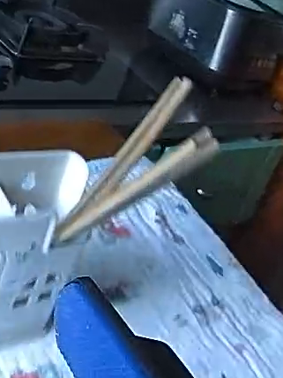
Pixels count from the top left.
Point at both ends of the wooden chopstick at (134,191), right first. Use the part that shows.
(215,137) and (50,241)

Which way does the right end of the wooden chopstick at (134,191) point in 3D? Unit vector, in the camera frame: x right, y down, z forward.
[0.78, -0.46, -0.44]

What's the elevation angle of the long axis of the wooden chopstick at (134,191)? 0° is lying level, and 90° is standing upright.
58°

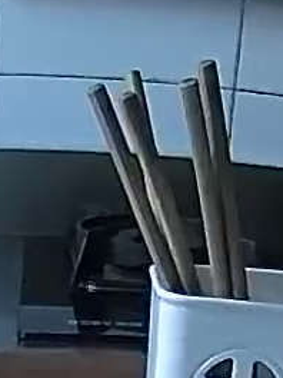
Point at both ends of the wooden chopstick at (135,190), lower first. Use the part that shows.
(176,295) and (93,85)

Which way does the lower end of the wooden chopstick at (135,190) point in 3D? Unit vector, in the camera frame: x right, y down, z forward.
[0.33, 0.87, 0.36]

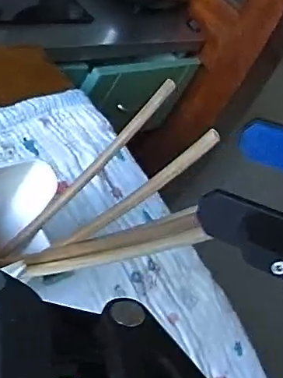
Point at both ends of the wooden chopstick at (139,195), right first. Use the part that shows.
(218,133) and (55,250)

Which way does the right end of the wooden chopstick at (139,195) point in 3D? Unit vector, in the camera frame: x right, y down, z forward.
[0.77, -0.50, -0.41]

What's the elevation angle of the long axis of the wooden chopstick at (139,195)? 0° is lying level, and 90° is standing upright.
73°

